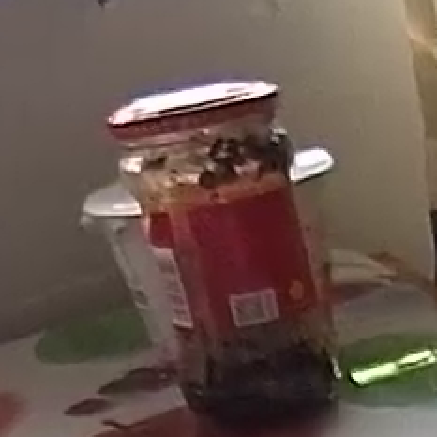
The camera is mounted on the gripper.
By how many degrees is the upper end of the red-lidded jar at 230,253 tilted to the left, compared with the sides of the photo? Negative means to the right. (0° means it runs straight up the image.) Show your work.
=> Ends: upper 185,87; lower 271,422
Result: 14
